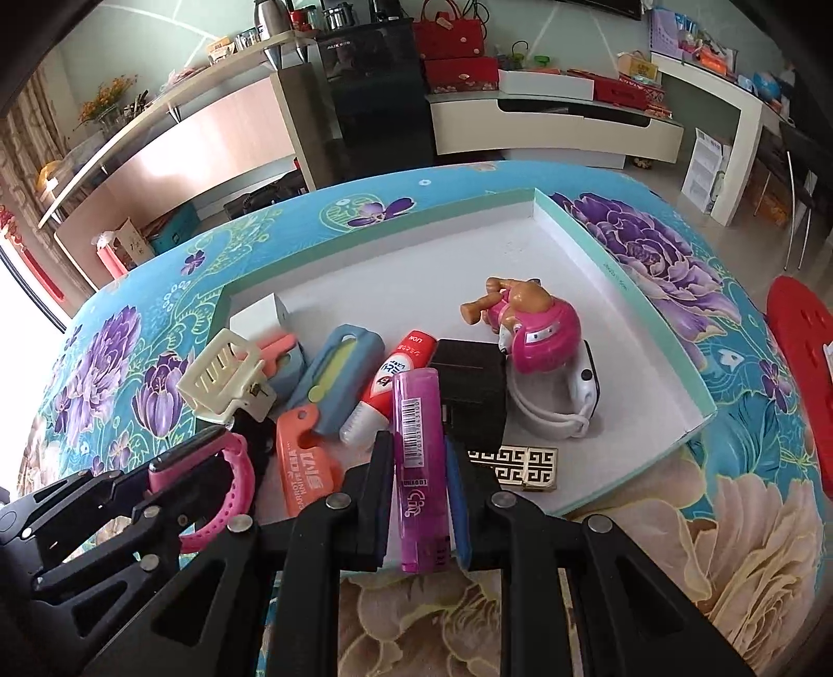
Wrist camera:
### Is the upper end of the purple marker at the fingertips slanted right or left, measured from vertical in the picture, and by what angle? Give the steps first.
Ends: upper x=412, y=369; lower x=428, y=572
Result: 4 degrees left

